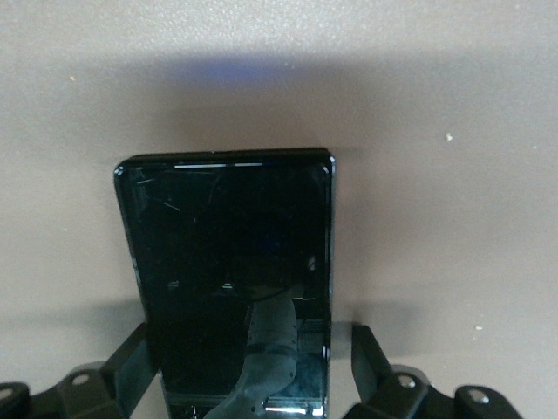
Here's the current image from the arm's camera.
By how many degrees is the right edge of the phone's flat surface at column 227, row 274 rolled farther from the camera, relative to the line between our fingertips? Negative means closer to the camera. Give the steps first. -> Normal (right, down, forward): (-0.01, 0.36, -0.93)
Line between the fingertips: (1.00, -0.01, 0.00)
Result: -1
